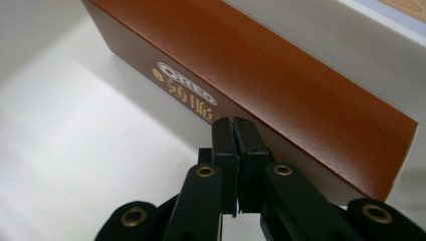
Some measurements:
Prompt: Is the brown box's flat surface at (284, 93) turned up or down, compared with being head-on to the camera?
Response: up

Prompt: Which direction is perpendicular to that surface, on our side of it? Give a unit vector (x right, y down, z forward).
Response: x=0.03, y=-0.35, z=-0.94

